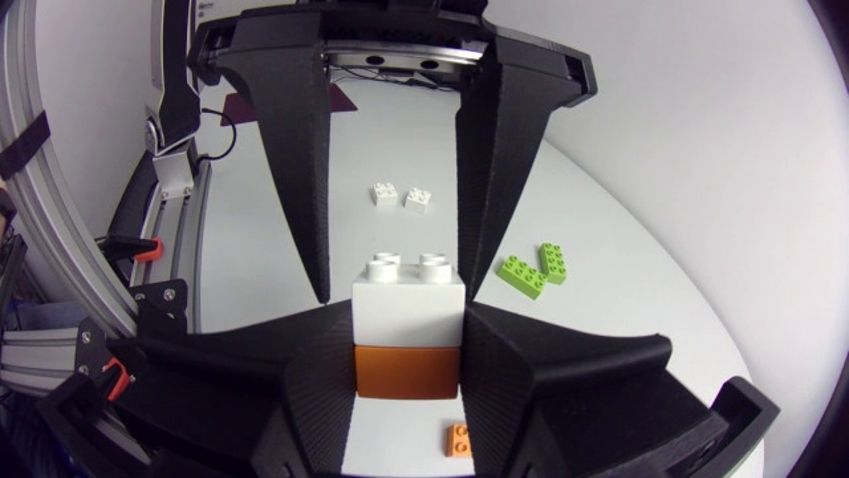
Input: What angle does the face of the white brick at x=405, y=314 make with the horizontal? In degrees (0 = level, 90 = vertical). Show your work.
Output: Normal (right, down, forward): [0.05, 0.07, -1.00]
Up: [0.21, -0.70, -0.68]
Result: 50 deg.
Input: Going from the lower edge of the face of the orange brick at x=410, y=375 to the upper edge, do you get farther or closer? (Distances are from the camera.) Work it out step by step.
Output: Normal (right, down, forward): [0.04, 0.14, -0.99]
Result: Closer.
